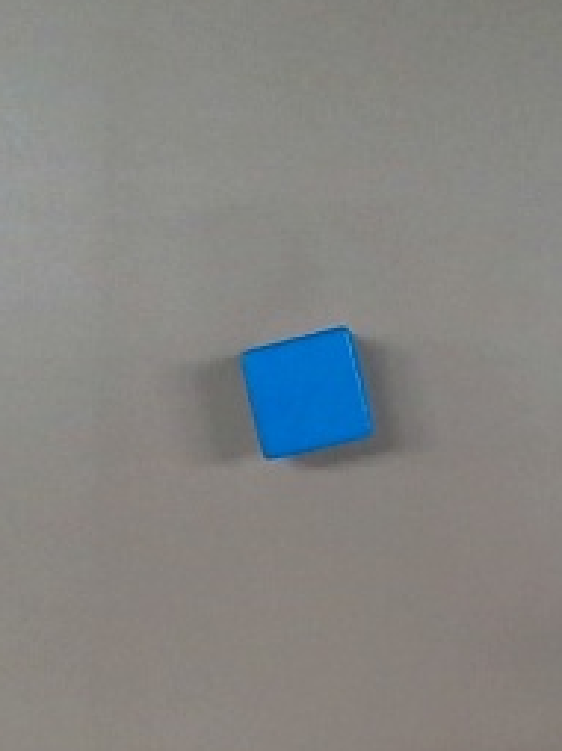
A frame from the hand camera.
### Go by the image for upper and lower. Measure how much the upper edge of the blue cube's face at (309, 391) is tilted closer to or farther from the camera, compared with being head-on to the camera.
farther by 1 degree

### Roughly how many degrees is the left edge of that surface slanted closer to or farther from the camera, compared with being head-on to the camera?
closer by 2 degrees

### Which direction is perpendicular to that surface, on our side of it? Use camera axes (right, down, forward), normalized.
x=0.01, y=-0.03, z=-1.00

